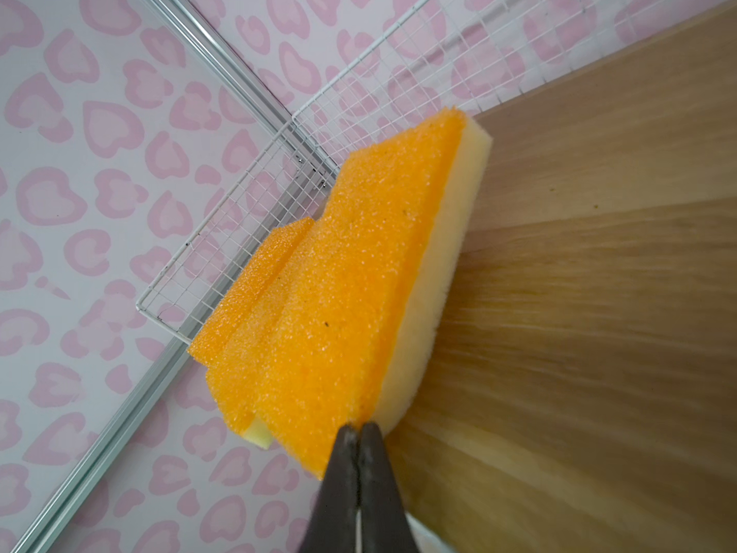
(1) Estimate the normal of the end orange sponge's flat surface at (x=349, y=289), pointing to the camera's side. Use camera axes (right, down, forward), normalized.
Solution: [-0.73, -0.38, -0.57]
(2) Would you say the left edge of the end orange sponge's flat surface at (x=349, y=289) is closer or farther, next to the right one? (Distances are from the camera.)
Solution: farther
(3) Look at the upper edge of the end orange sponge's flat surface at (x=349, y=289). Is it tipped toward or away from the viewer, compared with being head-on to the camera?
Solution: away from the viewer
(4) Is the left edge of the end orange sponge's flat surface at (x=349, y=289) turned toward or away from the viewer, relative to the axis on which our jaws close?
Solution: away from the viewer
